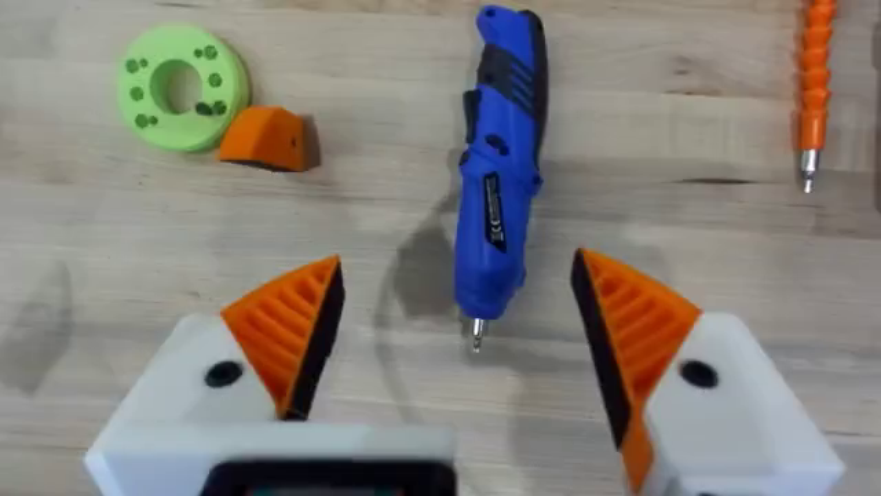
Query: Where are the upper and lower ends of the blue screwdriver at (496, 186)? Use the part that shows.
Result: (518, 7) and (476, 350)
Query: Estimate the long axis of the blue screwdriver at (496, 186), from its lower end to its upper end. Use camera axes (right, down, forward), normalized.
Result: x=0.12, y=-0.99, z=-0.03
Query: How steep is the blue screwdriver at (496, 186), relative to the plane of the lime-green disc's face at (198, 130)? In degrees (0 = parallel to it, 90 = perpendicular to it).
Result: 3°
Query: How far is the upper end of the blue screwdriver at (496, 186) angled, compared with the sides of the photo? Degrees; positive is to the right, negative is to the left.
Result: 7
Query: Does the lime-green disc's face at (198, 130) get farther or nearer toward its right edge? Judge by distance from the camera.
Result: Nearer
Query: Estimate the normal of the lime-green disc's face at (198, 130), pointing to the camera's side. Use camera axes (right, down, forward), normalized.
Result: x=-0.08, y=0.07, z=-0.99
